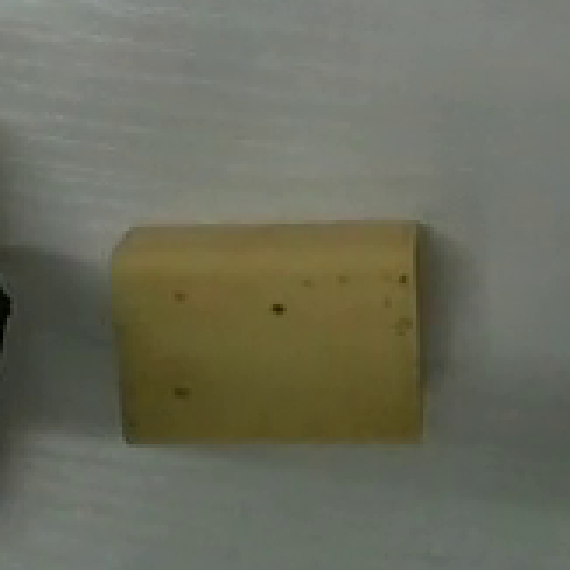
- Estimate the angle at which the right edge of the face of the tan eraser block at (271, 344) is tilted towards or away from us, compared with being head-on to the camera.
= 7 degrees towards
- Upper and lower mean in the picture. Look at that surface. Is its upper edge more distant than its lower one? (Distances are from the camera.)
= No
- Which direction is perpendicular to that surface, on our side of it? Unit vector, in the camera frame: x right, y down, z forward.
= x=-0.11, y=0.28, z=-0.95
